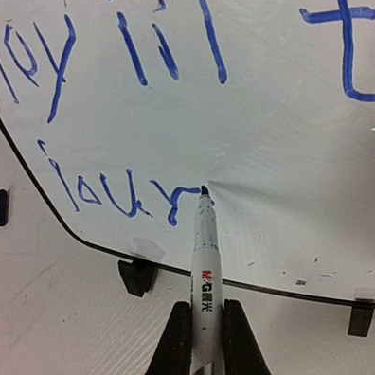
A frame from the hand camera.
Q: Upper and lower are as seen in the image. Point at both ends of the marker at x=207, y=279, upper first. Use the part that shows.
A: x=207, y=186 and x=207, y=373
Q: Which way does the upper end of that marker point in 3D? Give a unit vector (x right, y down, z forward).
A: (0.05, -0.60, 0.80)
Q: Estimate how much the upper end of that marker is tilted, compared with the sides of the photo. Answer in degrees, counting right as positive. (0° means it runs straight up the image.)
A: 0
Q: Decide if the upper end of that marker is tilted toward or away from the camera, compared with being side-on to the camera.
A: away
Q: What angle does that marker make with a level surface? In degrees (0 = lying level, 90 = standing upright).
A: 28 deg
